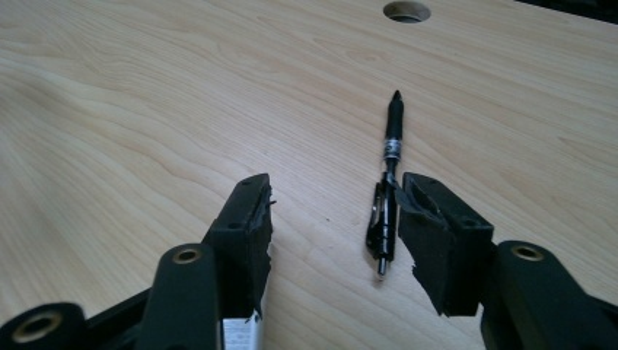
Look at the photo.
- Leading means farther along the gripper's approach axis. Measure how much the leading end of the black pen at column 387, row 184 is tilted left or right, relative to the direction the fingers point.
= Right by 17°.
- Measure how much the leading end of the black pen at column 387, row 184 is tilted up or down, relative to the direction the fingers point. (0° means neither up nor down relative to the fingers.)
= Up by 38°.
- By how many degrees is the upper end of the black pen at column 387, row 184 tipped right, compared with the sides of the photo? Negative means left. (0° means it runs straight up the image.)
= 7
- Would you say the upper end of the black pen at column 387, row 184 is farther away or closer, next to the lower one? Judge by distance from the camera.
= Farther away.
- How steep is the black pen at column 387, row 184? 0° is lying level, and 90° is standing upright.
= 2°.
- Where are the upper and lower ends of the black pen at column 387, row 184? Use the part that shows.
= column 399, row 91 and column 376, row 277
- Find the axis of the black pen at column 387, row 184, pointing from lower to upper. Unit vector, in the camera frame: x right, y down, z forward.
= (0.24, -0.80, 0.55)
